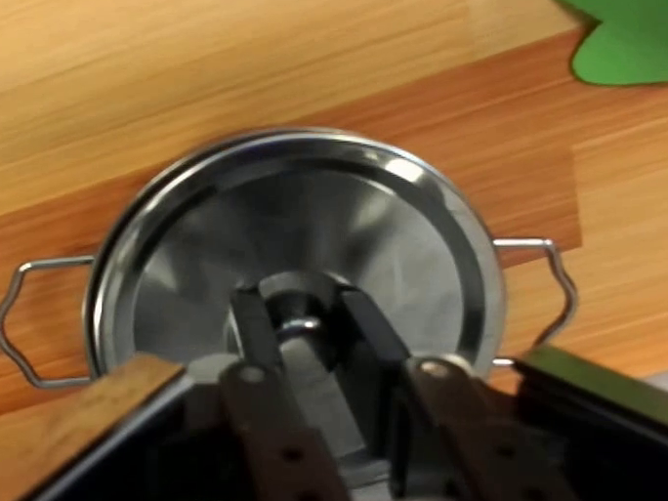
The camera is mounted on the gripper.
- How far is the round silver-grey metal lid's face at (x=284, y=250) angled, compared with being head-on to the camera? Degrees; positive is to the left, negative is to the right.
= -9
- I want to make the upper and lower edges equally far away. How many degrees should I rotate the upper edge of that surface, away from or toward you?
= turn it 21 deg away from me
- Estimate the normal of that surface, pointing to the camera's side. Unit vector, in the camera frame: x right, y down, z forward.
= x=0.21, y=0.35, z=-0.92
